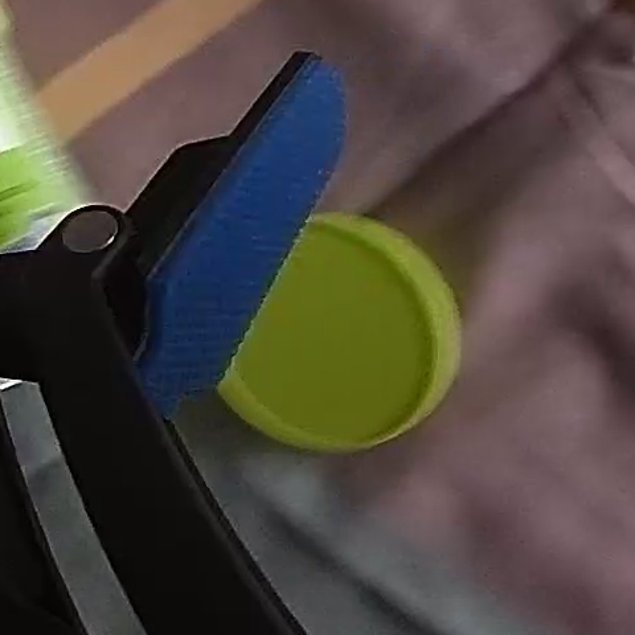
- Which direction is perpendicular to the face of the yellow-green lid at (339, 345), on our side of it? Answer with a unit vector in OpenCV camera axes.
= [-0.14, 0.08, -0.99]
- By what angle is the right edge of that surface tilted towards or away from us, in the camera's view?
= 7° towards us
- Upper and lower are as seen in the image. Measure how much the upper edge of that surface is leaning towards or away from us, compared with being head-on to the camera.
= 6° towards us
